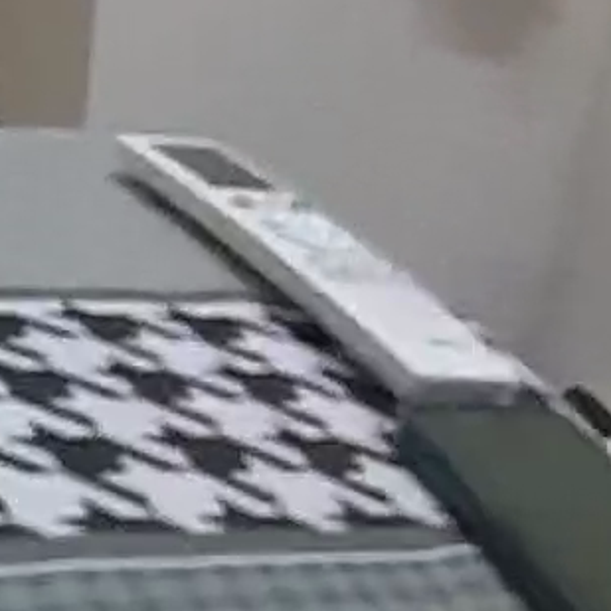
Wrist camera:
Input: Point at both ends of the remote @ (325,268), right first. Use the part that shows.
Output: (511,425) and (125,128)
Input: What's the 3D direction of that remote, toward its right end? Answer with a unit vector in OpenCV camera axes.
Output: x=0.58, y=0.44, z=-0.69
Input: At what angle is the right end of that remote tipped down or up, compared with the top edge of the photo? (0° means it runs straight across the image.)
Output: down by 38 deg
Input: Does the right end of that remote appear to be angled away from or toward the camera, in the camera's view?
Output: toward
